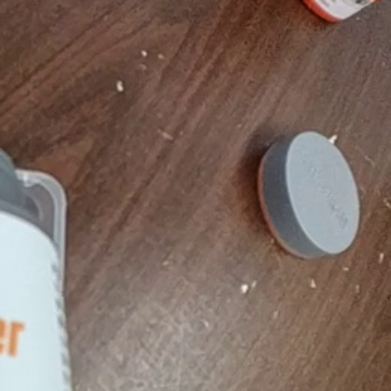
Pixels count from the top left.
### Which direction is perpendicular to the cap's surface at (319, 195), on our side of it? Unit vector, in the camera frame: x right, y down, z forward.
x=0.59, y=-0.22, z=-0.78

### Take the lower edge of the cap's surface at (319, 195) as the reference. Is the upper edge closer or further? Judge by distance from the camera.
Further.

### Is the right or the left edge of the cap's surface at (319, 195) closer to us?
Left.

